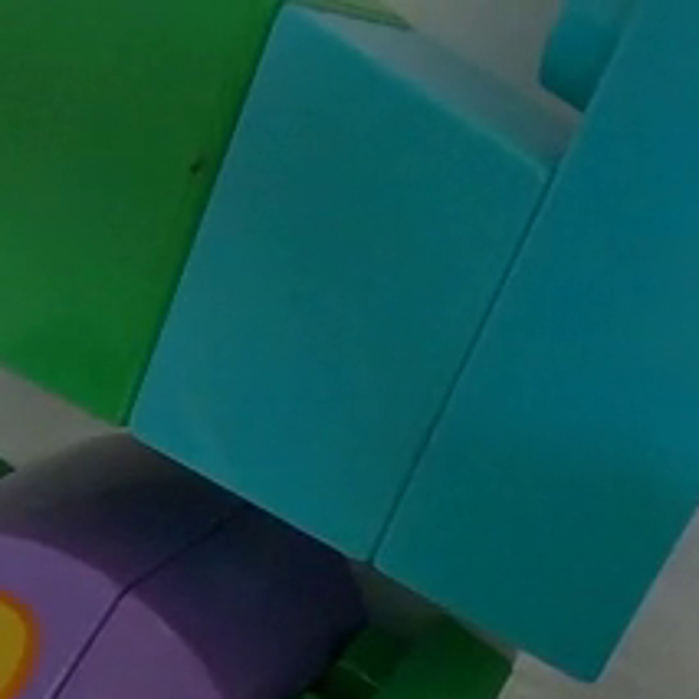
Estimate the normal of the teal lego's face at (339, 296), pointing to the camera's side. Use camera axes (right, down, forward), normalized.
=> [-0.32, 0.16, -0.94]
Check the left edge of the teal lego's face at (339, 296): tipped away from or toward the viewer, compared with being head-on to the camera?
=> away
